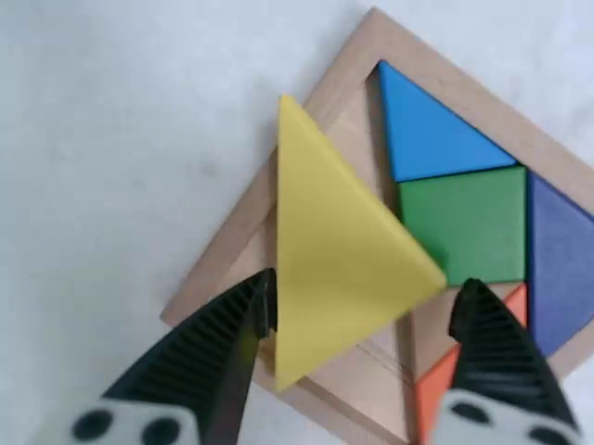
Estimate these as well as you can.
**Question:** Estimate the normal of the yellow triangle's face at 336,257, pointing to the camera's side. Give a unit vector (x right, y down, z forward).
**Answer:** (-0.17, 0.30, -0.94)

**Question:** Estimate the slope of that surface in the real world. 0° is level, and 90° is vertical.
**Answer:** 3 deg

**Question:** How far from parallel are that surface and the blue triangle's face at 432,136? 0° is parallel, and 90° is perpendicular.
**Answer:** 5 deg

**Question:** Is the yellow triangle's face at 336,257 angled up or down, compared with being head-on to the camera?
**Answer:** Down

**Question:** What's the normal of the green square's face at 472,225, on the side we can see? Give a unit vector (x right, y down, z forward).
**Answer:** (-0.13, 0.28, -0.95)

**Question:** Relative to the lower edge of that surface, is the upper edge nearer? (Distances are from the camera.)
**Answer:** Yes

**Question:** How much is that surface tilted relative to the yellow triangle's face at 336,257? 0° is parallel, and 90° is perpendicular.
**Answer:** 3 deg

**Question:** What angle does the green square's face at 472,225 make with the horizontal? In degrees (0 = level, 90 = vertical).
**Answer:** 1 deg

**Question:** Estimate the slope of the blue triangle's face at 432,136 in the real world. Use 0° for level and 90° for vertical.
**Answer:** 2 deg

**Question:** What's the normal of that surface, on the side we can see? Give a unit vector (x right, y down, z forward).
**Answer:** (-0.10, 0.28, -0.96)

